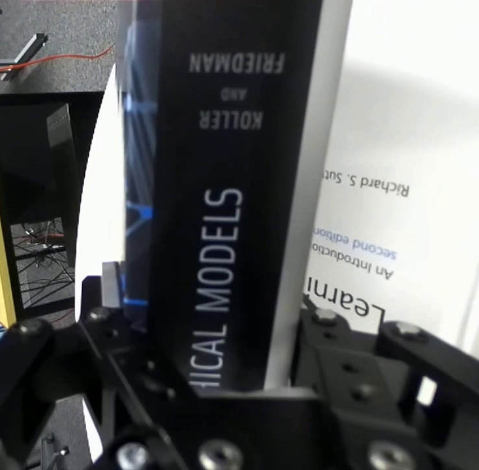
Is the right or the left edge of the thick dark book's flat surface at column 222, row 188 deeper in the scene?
Right

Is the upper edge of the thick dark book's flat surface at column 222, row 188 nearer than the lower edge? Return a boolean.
True

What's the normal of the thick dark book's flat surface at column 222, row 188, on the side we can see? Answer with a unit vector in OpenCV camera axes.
x=0.25, y=0.36, z=-0.90

